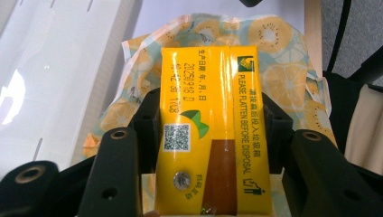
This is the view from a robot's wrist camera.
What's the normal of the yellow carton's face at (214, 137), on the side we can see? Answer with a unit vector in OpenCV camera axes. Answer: [-0.04, -0.28, -0.96]
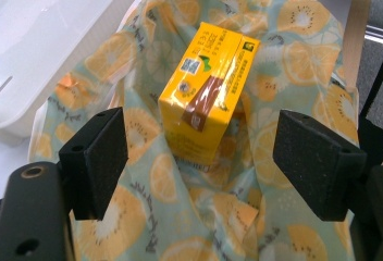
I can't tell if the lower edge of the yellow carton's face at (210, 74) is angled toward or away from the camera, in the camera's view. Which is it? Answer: Toward
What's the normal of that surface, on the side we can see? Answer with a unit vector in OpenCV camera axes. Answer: [0.06, -0.37, -0.93]
